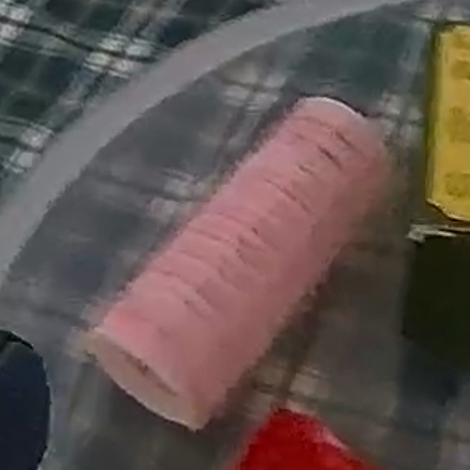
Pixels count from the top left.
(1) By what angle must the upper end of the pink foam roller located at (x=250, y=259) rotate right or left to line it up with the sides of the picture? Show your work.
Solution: Ends: upper (x=364, y=117); lower (x=137, y=402)
Result: turn it left by 39°
